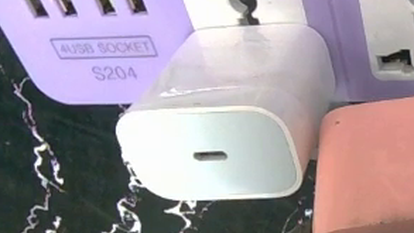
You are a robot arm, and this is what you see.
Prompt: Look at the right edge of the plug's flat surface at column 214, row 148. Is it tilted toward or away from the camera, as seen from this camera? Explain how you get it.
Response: Normal (right, down, forward): (-0.36, 0.56, -0.75)
Result: toward the camera

